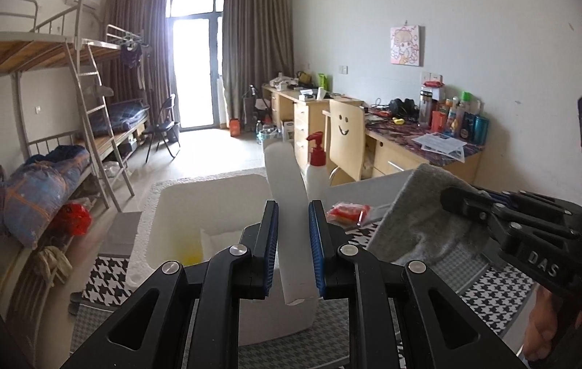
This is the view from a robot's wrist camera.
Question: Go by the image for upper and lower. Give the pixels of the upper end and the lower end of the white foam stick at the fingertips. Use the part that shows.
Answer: column 282, row 141 and column 302, row 303

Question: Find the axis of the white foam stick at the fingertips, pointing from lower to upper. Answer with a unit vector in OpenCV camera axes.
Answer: [-0.12, -0.88, 0.46]

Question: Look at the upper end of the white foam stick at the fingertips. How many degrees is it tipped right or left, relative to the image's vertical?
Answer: 7 degrees left.

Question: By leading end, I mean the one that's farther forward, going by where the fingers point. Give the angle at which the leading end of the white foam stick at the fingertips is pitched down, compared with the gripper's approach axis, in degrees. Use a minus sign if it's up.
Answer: -38

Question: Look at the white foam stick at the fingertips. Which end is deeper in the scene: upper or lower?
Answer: Upper.

